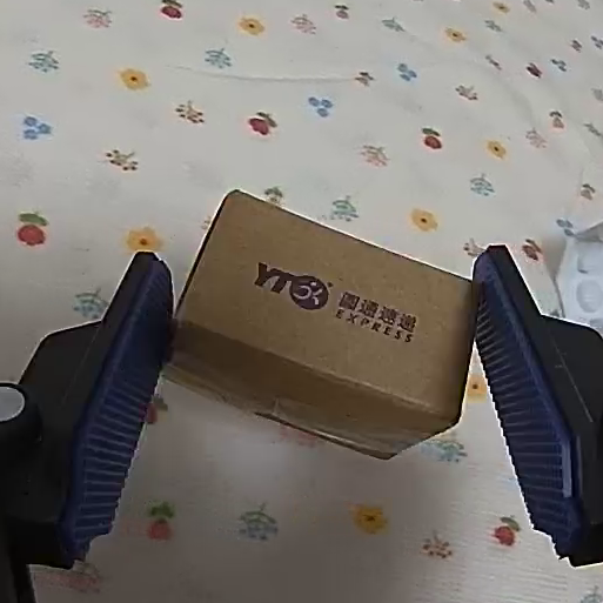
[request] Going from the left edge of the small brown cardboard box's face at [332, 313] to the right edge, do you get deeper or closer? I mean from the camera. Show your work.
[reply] Normal (right, down, forward): x=0.23, y=-0.42, z=-0.88
Result: deeper
